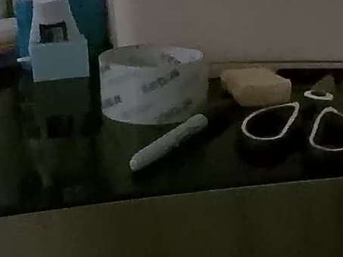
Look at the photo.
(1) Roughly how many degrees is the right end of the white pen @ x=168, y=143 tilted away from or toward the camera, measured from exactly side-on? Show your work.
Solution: Ends: right x=206, y=117; left x=129, y=169
Axis, left to right (right, down, forward): [0.54, -0.35, 0.76]
Result: Away by 49°.
